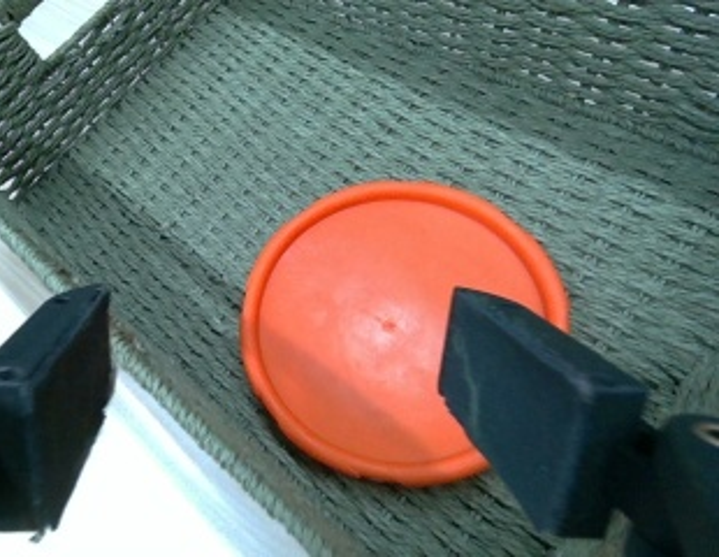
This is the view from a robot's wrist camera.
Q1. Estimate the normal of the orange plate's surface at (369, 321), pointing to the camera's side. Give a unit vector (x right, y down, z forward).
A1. [-0.02, -0.35, -0.94]

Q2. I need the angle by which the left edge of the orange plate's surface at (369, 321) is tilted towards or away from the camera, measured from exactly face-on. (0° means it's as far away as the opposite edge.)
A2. 0 deg

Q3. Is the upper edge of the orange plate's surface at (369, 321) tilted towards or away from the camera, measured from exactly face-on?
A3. away

